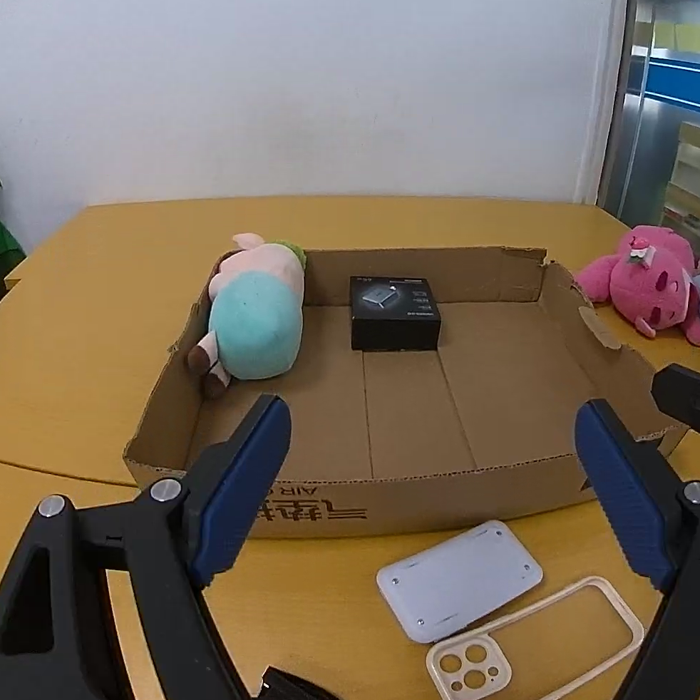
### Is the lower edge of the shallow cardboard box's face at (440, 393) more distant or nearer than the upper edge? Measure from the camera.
Nearer.

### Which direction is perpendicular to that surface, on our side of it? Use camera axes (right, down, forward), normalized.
x=-0.01, y=-0.79, z=-0.61

